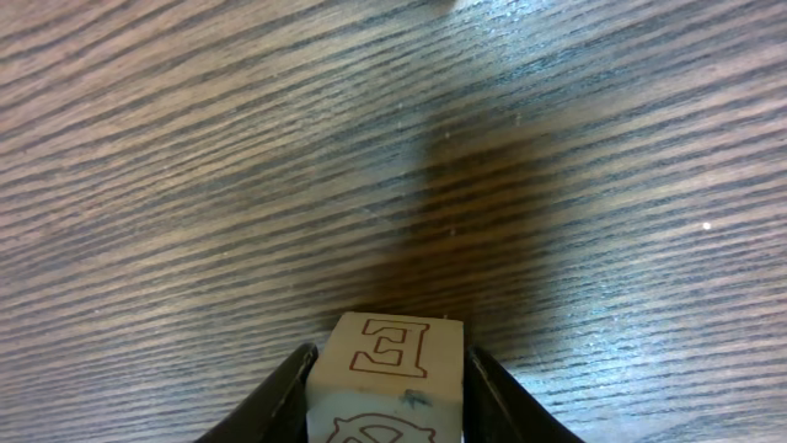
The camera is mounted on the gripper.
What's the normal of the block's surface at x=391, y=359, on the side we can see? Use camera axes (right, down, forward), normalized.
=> x=0.01, y=-0.95, z=-0.30
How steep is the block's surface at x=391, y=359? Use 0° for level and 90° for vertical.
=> 87°
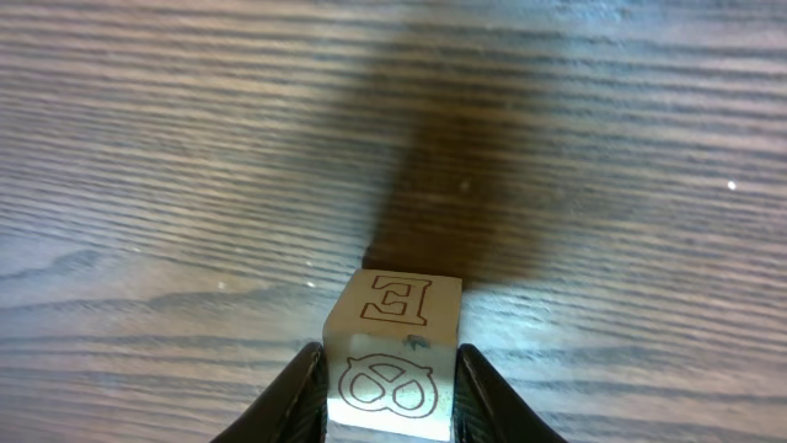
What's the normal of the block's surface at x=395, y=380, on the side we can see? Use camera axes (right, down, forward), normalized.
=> x=-0.14, y=0.19, z=-0.97
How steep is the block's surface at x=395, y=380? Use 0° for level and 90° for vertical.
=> 9°
